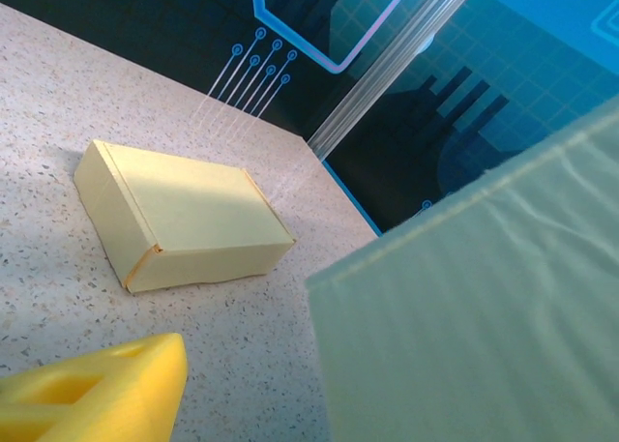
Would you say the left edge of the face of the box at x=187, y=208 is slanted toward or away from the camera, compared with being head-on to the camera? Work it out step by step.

Normal (right, down, forward): x=0.63, y=-0.67, z=-0.40
Result: Toward the camera.

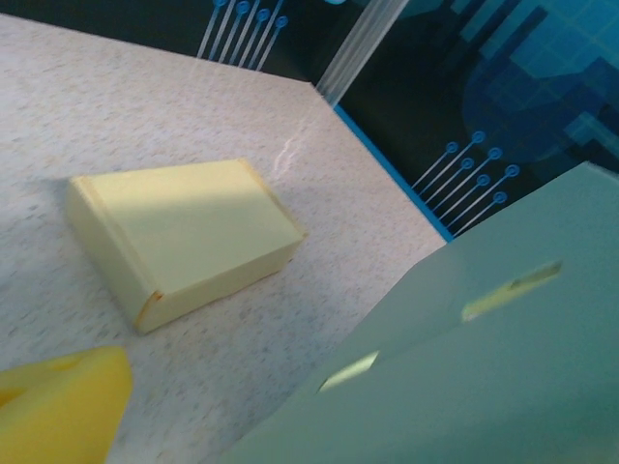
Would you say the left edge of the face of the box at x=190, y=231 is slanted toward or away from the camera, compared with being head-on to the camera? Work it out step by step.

Normal (right, down, forward): x=0.51, y=-0.62, z=-0.59
Result: Toward the camera.

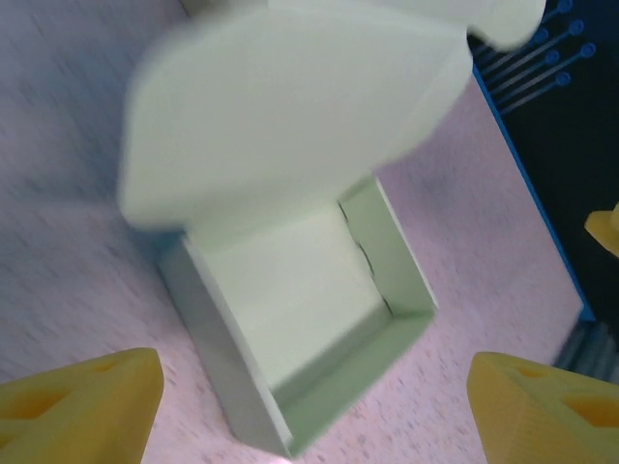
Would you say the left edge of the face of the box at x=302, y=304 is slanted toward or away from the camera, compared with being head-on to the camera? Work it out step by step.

Normal (right, down, forward): x=0.61, y=-0.32, z=-0.73
Result: Toward the camera.

